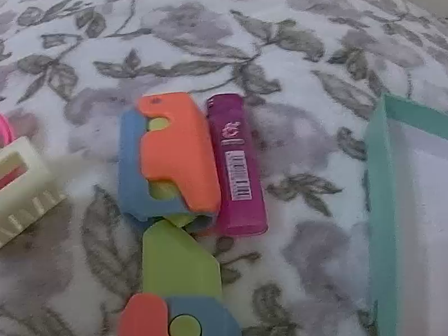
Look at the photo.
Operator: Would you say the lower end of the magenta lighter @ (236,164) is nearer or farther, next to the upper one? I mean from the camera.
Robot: Nearer
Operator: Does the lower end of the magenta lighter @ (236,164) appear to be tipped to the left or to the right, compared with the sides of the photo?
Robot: Right
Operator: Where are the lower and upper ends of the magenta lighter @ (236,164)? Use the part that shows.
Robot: (247,235) and (222,93)
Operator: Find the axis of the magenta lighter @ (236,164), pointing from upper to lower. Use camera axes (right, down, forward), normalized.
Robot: (0.11, 0.80, -0.59)
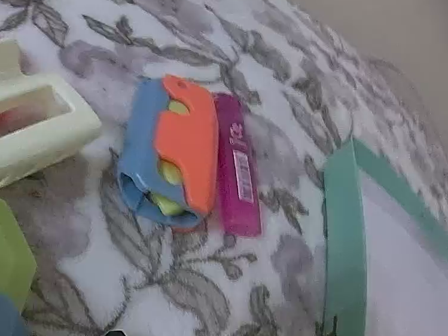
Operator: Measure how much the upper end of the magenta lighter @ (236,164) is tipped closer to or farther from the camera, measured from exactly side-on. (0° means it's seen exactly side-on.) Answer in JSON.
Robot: {"direction": "farther", "degrees": 38}
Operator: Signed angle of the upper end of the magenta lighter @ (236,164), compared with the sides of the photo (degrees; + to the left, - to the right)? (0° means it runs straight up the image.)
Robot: 6
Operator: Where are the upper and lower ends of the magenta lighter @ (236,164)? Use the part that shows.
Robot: (225,93) and (240,236)
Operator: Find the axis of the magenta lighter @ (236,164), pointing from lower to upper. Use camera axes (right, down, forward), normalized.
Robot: (-0.05, -0.81, 0.59)
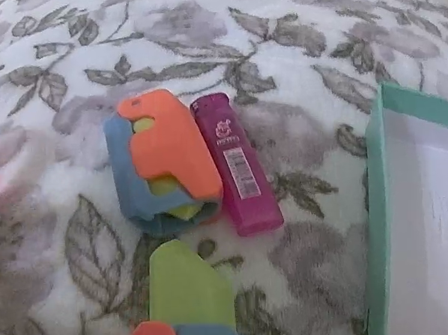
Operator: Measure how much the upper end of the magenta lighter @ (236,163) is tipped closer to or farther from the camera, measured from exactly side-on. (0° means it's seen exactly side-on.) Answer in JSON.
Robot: {"direction": "farther", "degrees": 39}
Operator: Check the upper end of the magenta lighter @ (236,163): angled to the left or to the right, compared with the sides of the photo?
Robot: Left
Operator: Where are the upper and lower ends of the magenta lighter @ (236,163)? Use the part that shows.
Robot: (207,94) and (263,233)
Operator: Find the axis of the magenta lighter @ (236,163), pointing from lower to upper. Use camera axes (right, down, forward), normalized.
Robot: (-0.27, -0.75, 0.61)
